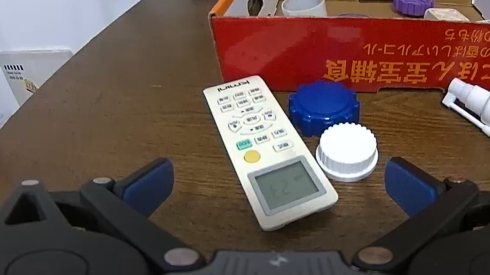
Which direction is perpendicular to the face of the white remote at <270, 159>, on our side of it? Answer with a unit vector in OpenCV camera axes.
(-0.10, -0.65, -0.75)

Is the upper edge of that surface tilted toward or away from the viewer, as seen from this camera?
Away.

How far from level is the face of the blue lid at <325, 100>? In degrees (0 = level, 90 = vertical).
0 degrees.

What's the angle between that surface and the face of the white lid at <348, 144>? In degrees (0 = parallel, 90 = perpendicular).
1 degree.

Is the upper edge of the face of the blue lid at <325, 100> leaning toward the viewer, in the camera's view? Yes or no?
No.

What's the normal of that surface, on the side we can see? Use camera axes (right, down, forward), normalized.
(-0.14, -0.72, -0.68)

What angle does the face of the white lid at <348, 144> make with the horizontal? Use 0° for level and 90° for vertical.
1 degree.

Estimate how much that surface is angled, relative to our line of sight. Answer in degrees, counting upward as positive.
45

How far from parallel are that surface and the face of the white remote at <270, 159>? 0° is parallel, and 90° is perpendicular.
6 degrees.

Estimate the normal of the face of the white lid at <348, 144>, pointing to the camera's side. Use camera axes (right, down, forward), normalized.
(-0.13, -0.72, -0.69)

